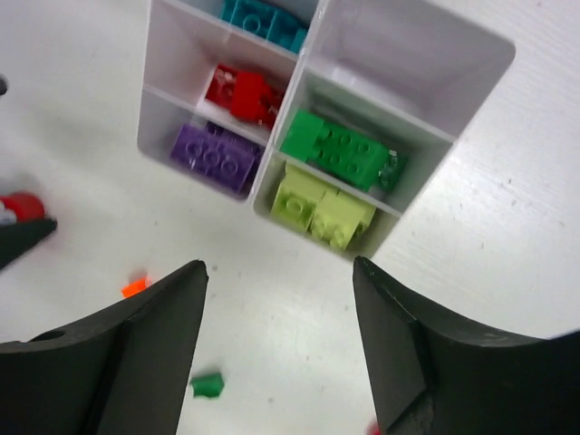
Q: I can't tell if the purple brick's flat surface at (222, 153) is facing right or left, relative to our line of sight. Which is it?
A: Left.
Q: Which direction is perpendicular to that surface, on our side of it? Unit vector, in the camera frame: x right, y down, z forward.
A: [-0.14, 0.12, -0.98]
